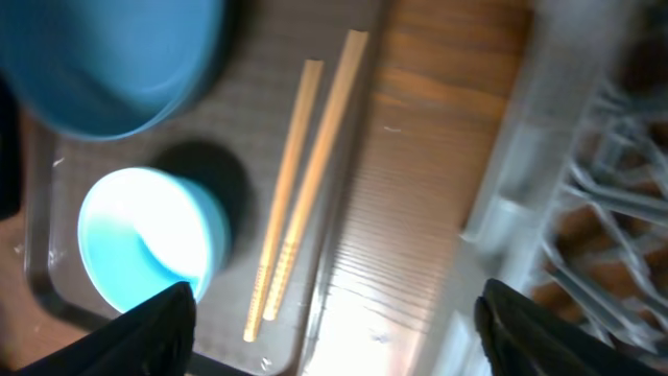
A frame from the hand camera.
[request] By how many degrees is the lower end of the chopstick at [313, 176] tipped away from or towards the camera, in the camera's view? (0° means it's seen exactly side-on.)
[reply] 12 deg away from the camera
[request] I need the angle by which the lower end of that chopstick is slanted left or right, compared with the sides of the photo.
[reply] 18 deg left
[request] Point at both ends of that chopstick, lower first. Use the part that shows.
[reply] [267, 319] and [360, 30]
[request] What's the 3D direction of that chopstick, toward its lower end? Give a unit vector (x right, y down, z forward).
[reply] x=-0.31, y=0.93, z=0.18
